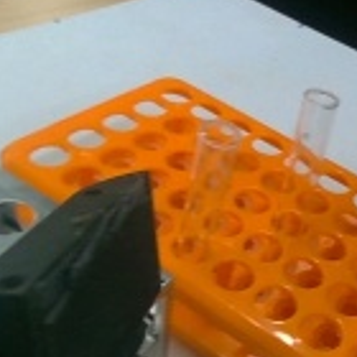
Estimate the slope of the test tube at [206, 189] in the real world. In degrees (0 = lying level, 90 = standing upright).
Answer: 79°
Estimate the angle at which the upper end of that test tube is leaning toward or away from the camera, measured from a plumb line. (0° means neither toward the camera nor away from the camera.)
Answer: Toward by 9°
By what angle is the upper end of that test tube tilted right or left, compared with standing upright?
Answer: Right by 6°
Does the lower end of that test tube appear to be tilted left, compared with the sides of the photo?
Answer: Yes
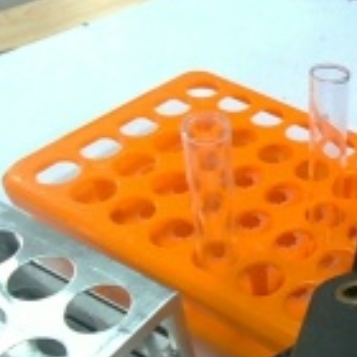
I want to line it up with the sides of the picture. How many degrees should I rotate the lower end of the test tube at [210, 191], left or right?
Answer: Turn it left by 3°
